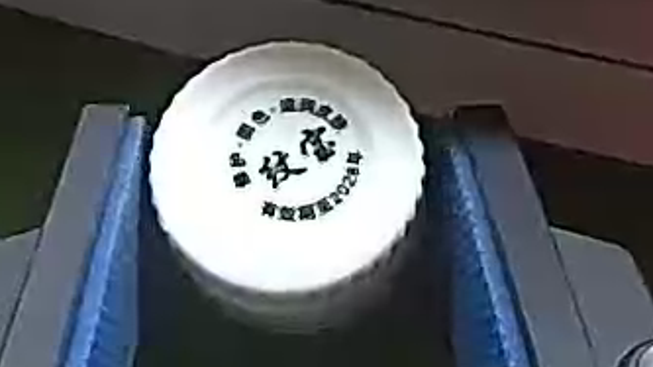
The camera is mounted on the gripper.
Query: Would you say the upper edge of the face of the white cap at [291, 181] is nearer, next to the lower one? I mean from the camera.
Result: Nope
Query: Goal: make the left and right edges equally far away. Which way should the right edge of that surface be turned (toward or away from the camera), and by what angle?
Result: Turn it 4 degrees away from the camera
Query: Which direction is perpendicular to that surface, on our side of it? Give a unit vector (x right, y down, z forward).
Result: x=-0.04, y=-0.36, z=-0.93
